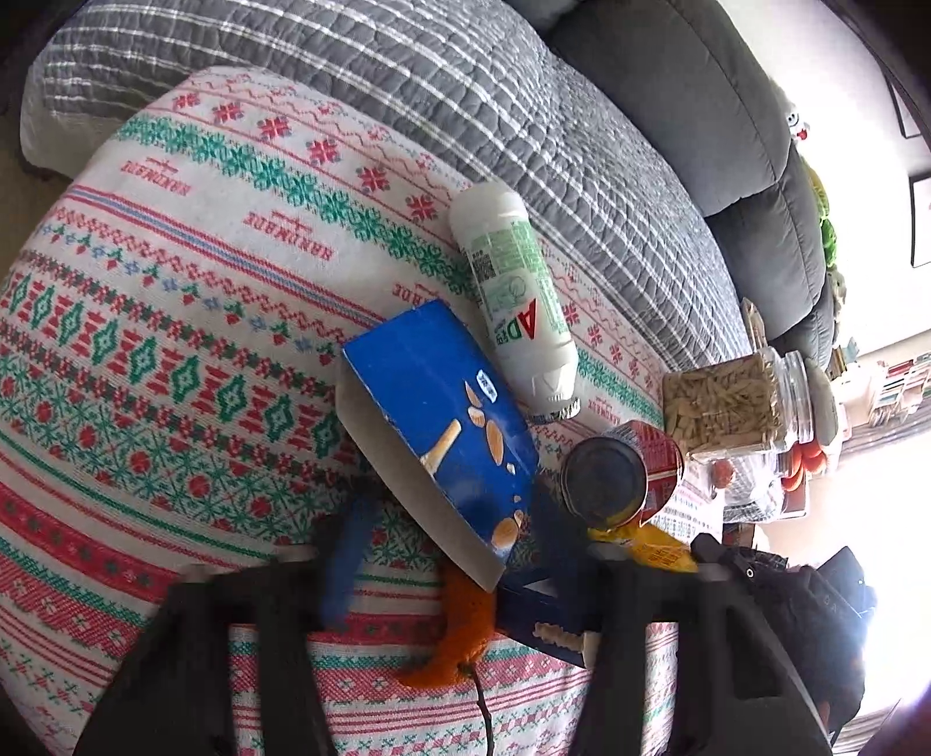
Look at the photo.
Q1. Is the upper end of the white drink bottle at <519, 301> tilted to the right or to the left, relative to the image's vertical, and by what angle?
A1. 18° left.

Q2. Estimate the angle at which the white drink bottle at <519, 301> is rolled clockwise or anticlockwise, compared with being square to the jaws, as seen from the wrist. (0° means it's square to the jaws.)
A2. 18° anticlockwise.

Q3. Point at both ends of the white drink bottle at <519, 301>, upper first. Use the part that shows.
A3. <476, 184> and <555, 422>

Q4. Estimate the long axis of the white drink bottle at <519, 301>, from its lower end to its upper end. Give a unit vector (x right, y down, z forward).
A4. x=-0.30, y=-0.95, z=-0.09

